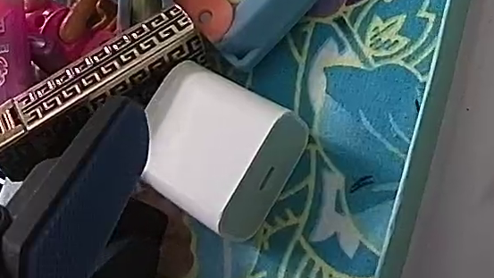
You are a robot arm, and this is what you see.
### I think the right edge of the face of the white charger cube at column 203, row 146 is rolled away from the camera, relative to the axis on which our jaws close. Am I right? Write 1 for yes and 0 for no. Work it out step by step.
Normal (right, down, forward): (-0.40, -0.29, -0.87)
Line between the fingertips: (0.98, 0.04, -0.20)
Result: 0

